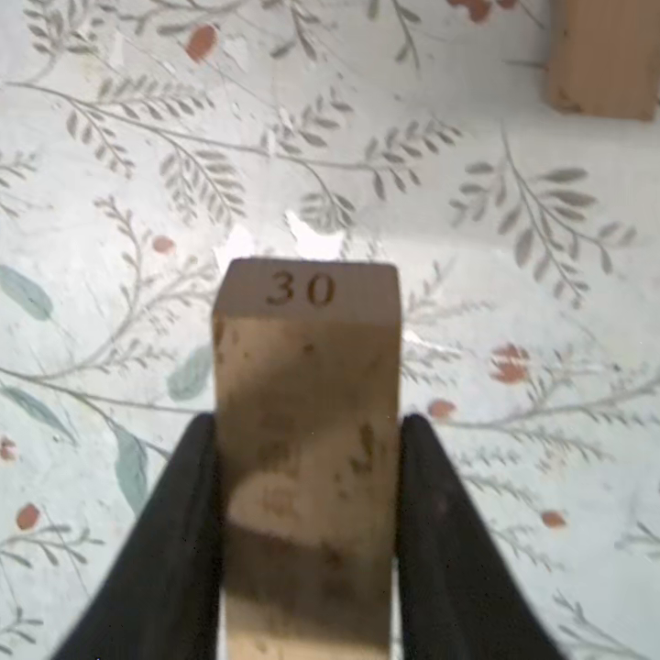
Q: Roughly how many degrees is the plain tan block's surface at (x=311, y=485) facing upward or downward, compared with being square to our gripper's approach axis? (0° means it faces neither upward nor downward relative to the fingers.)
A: 19° up.
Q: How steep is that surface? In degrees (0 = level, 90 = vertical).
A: 5°.
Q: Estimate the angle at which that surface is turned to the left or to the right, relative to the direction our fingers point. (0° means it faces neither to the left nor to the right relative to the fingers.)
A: 3° left.
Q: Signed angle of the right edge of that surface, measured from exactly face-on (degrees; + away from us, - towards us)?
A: -5
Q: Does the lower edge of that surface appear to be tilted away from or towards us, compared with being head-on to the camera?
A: Away.
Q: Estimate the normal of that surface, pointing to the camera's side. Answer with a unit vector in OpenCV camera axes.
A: [-0.04, 0.44, -0.90]
